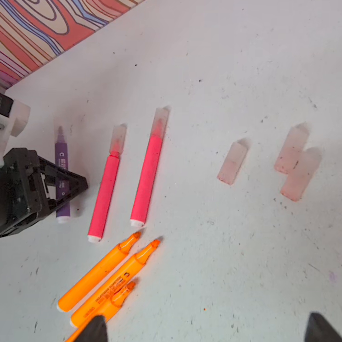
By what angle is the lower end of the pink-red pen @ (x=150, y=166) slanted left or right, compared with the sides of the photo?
12 degrees left
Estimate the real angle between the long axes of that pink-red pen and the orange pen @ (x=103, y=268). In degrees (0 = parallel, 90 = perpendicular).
49 degrees
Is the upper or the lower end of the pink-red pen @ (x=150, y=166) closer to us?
Lower
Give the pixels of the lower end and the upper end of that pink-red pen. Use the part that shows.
(x=136, y=227) and (x=163, y=107)
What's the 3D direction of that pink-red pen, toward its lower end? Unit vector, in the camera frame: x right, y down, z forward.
x=-0.18, y=0.92, z=-0.34
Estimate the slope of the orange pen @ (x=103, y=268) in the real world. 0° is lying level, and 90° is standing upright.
0 degrees
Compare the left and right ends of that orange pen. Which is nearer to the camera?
Right
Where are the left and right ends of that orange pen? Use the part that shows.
(x=59, y=310) and (x=141, y=231)
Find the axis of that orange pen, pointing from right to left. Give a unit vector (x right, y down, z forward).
x=-0.71, y=0.66, z=0.25
